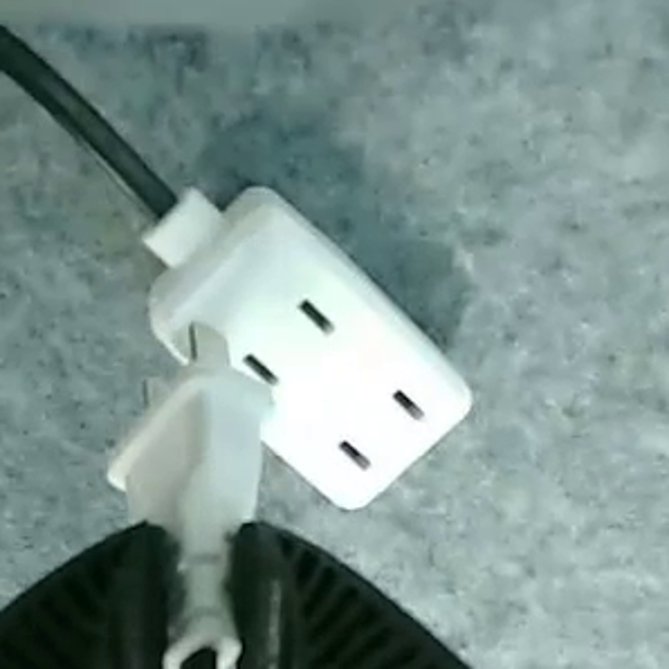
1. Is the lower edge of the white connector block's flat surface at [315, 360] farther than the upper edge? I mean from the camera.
Yes
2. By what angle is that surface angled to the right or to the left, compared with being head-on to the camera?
2° right
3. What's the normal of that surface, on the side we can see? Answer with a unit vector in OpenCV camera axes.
(0.05, 0.39, -0.92)
